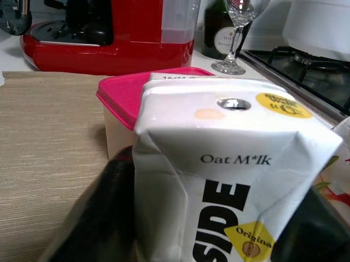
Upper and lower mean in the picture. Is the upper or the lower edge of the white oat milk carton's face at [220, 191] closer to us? upper
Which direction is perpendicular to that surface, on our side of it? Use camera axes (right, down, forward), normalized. x=-0.11, y=0.36, z=-0.93
